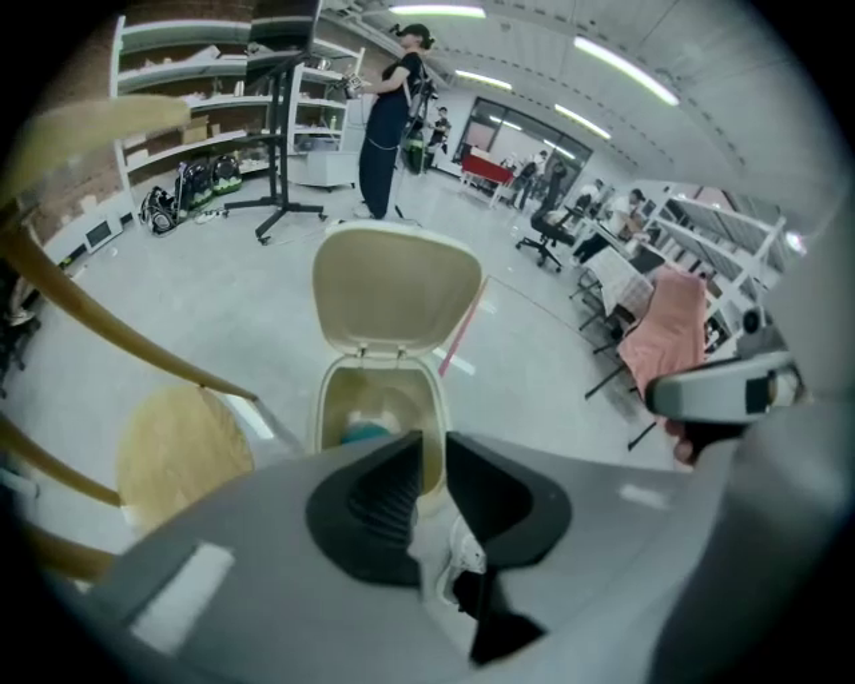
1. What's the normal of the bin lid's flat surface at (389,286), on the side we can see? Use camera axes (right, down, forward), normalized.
(0.10, 0.89, -0.45)
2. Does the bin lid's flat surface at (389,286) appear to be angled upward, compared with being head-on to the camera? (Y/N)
N
